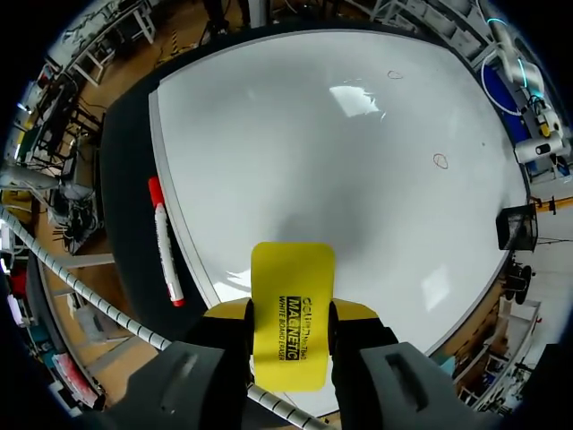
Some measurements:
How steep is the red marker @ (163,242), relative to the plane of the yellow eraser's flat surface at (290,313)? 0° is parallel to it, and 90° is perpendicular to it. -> 6 degrees.
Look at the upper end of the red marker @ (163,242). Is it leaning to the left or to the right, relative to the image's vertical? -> Left.
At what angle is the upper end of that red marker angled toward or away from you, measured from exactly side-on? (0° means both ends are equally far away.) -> Away by 7 degrees.
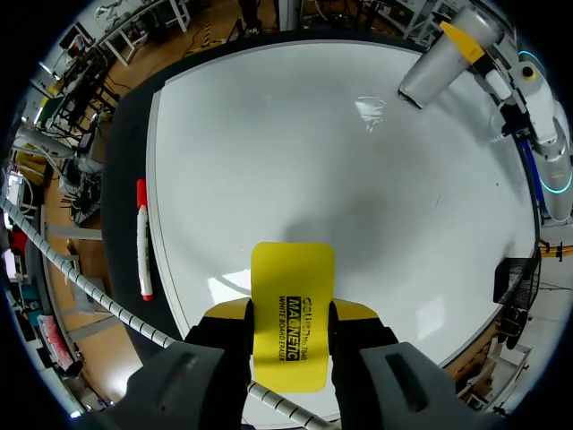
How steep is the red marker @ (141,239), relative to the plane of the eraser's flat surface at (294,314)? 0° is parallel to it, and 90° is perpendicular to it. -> 7 degrees.
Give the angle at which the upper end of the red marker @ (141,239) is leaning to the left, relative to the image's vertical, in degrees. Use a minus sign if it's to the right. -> 2
